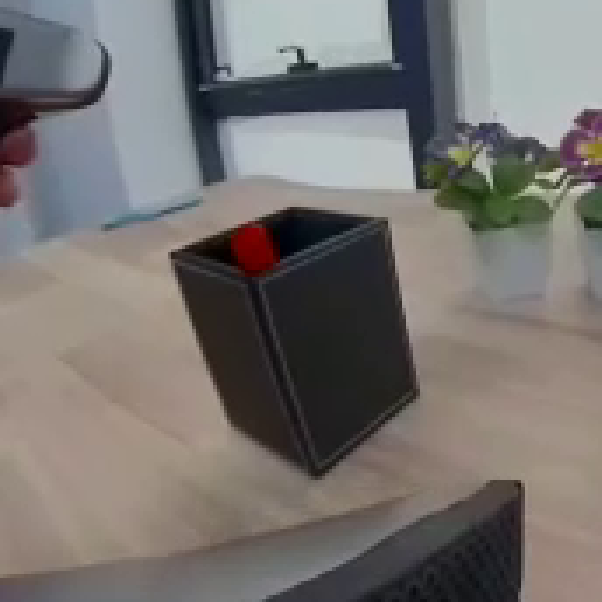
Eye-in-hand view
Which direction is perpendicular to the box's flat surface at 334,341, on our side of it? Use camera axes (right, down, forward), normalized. [0.58, 0.20, -0.79]
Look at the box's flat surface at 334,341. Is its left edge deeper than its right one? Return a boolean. false
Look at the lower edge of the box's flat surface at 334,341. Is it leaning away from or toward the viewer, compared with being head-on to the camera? away from the viewer
